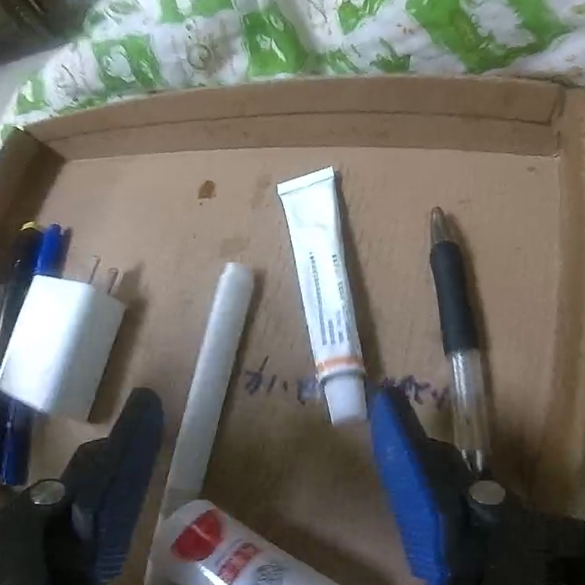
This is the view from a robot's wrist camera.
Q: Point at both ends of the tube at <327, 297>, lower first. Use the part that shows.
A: <348, 423> and <303, 172>
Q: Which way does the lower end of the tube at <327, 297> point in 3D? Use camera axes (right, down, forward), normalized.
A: x=0.11, y=0.84, z=-0.53
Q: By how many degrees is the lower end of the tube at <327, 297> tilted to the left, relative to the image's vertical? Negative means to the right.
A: -10
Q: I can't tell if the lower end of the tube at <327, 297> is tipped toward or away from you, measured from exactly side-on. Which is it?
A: Toward
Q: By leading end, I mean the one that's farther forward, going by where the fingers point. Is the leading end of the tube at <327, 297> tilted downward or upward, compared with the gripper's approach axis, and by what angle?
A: Up by 41°
